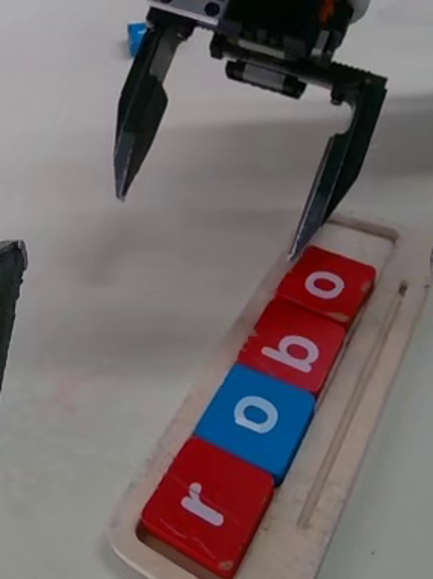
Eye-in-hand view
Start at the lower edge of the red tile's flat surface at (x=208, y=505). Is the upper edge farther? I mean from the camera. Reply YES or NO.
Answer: YES
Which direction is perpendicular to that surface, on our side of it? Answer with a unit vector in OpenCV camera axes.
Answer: [-0.12, -0.66, -0.74]
